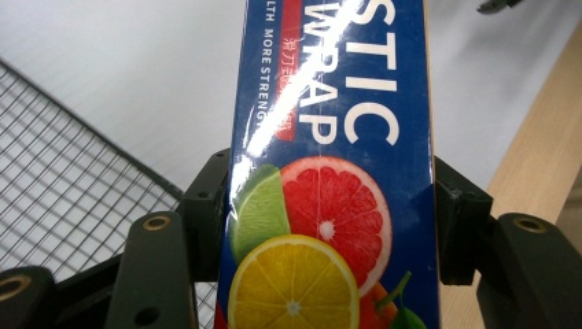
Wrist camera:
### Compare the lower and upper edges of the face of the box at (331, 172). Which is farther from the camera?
upper

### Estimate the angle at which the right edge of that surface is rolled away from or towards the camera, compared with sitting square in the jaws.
away by 2 degrees

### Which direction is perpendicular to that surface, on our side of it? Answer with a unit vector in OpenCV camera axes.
(0.03, -0.25, -0.97)

